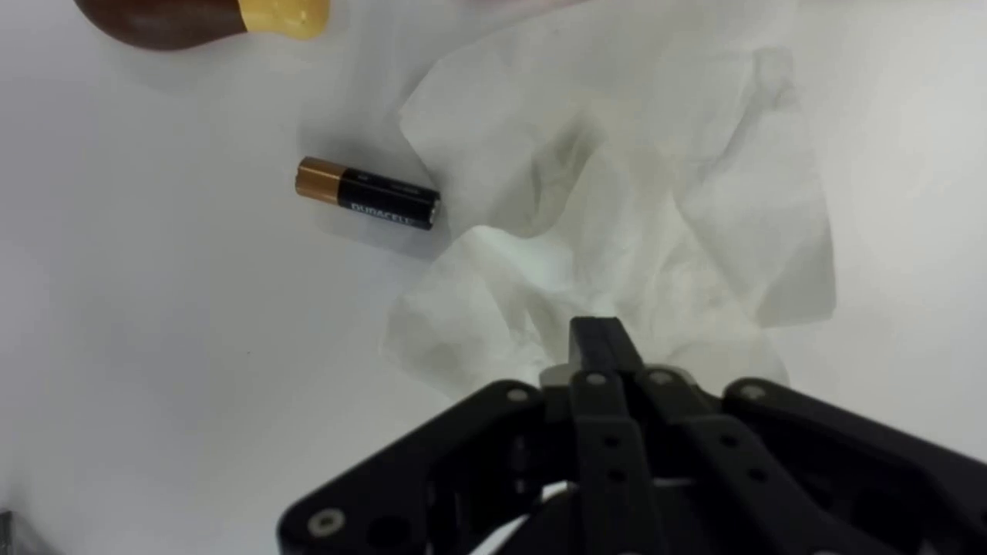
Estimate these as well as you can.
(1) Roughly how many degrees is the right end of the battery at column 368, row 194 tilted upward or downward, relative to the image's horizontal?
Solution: 17 degrees down
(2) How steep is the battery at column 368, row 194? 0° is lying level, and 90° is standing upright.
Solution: 2 degrees
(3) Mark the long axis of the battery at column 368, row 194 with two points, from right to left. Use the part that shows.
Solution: column 437, row 215 and column 296, row 172
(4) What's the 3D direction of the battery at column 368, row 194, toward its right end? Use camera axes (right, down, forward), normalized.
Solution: x=0.96, y=0.29, z=-0.01
